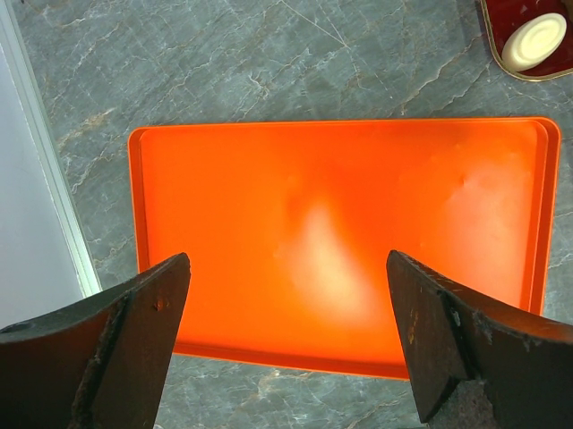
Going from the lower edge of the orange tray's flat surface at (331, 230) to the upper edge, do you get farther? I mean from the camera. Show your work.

Normal (right, down, forward): [-0.21, 0.16, -0.96]
Result: no

